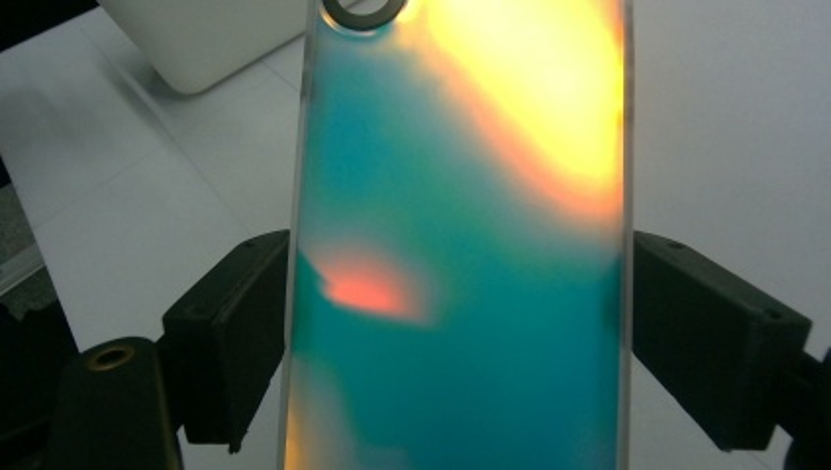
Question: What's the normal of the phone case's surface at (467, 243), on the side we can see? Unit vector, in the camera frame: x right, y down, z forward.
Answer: [-0.01, -0.07, -1.00]

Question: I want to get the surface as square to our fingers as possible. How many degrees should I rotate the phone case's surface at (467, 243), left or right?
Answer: Turn it 1° right

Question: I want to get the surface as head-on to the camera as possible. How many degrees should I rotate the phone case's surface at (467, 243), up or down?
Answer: Turn it 3° down

